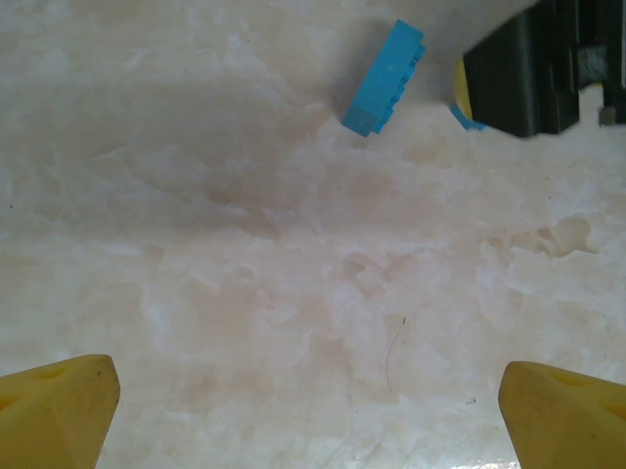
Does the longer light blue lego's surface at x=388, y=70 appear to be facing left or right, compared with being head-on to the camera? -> Right
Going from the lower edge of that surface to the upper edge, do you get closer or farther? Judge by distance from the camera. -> Farther
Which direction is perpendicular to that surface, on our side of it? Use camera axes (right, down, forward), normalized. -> x=0.12, y=-0.14, z=-0.98
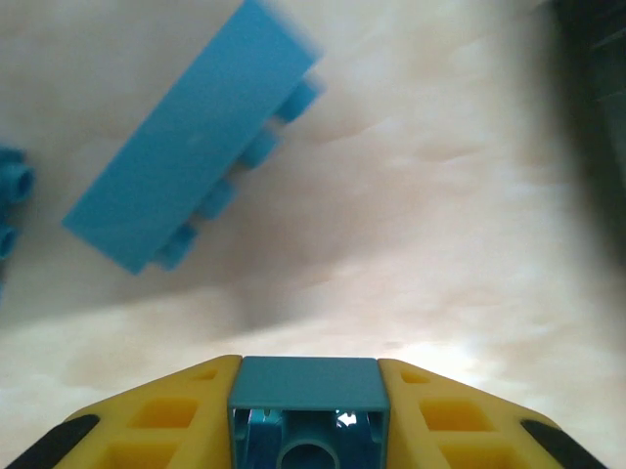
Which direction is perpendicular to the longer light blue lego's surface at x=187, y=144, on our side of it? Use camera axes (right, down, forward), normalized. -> x=0.19, y=0.16, z=-0.97
